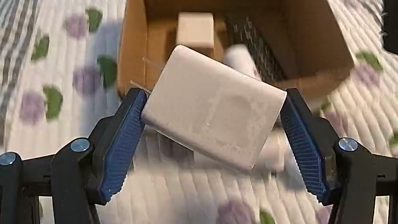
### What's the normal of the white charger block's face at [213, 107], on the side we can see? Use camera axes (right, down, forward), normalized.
x=-0.14, y=-0.04, z=-0.99

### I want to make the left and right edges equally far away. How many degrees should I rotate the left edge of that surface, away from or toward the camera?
turn it toward the camera by 5 degrees

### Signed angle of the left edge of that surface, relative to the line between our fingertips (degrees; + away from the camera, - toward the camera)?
6

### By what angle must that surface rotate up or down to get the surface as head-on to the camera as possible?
turn it down by 3 degrees

